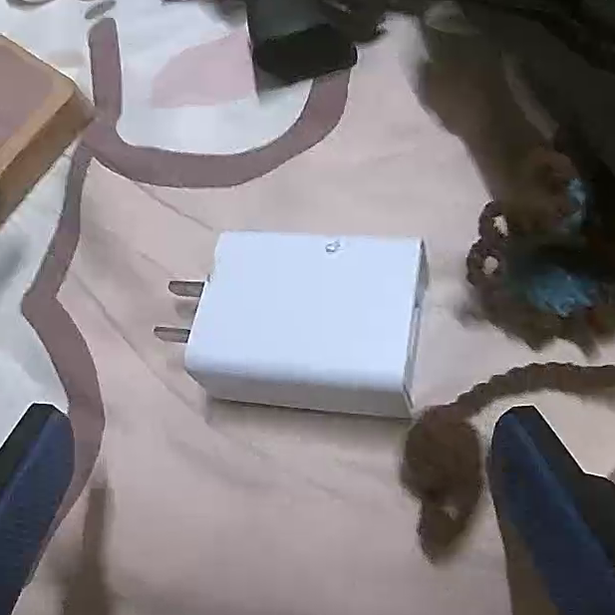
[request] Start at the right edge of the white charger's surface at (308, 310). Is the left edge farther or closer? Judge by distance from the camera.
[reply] farther
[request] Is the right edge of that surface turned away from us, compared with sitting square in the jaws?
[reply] no
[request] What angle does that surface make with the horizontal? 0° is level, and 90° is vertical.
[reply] 3 degrees
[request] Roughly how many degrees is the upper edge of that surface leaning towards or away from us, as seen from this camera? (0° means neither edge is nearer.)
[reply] 24 degrees away from us
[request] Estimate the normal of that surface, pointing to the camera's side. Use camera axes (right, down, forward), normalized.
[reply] (-0.26, -0.40, -0.88)
